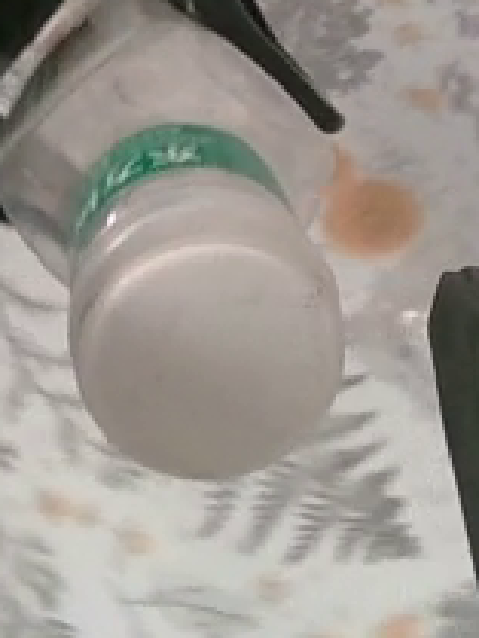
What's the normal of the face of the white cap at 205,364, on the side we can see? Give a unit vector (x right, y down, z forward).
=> x=0.13, y=0.39, z=-0.91
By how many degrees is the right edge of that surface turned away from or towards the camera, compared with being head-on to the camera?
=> Away from the camera by 6°
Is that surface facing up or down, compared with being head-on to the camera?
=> Down
